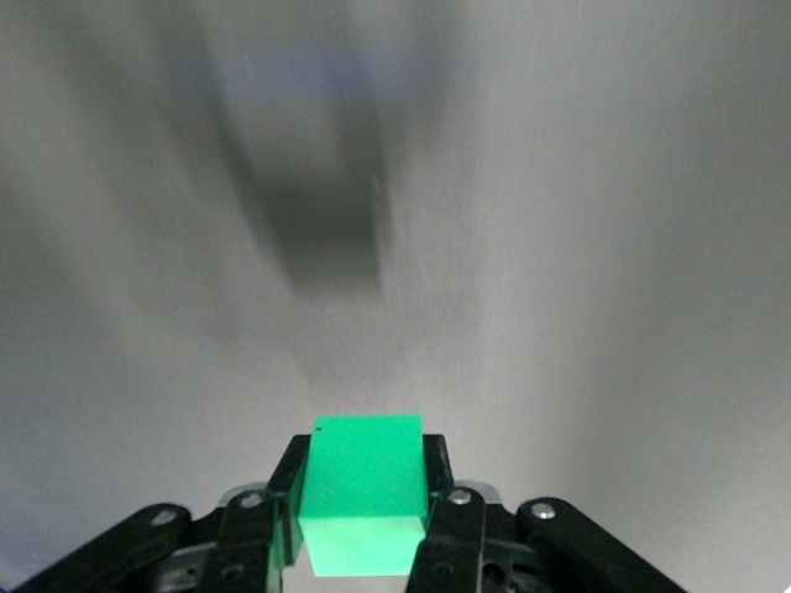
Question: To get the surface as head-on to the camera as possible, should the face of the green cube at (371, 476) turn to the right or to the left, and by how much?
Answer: turn it right by 6 deg

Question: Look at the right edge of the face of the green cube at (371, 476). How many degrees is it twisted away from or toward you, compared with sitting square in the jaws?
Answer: toward by 1 deg

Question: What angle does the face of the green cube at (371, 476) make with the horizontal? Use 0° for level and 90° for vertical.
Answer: 86 deg

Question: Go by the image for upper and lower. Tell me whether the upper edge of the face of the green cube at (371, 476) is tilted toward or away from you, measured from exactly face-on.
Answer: away

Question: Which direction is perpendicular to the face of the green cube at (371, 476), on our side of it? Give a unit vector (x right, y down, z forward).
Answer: x=-0.05, y=-0.85, z=-0.53

